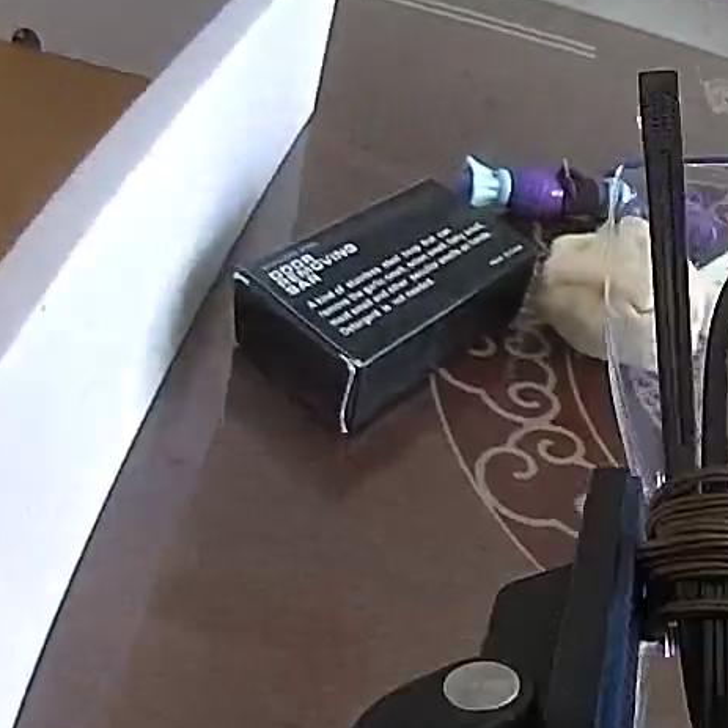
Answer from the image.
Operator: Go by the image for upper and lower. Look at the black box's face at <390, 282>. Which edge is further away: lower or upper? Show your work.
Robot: Normal (right, down, forward): [0.13, -0.69, -0.71]
Result: The upper edge.
